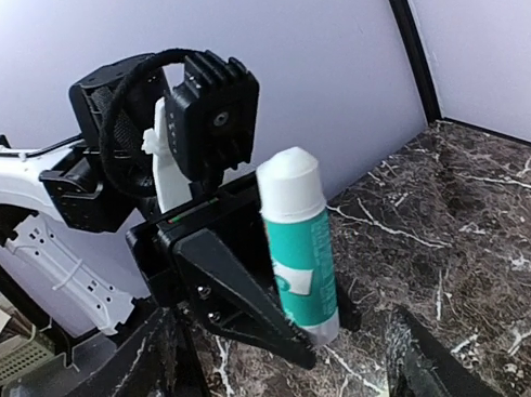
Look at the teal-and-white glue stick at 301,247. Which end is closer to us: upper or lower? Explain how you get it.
Ends: lower 316,345; upper 285,148
Axis, upper to lower (right, down, forward): [0.17, 0.88, 0.44]
Result: The upper end.
